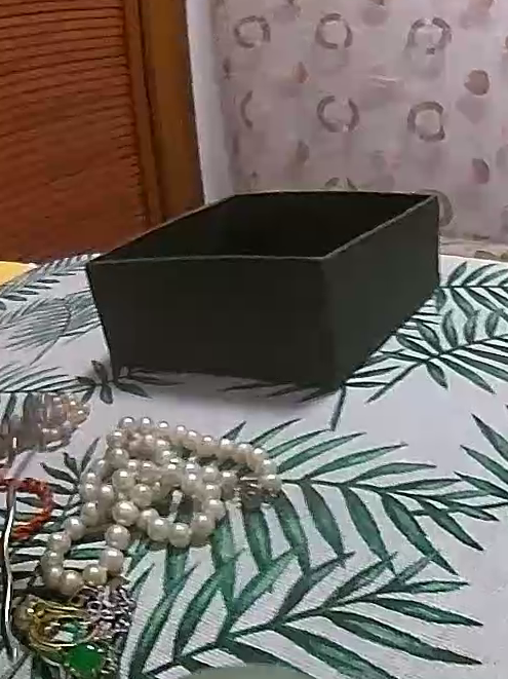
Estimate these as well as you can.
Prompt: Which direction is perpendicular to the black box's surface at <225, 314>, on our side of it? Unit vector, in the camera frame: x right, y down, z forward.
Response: [-0.52, 0.43, -0.74]

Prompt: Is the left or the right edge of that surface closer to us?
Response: The right edge.

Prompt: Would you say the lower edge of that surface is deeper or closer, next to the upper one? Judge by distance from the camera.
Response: Deeper.

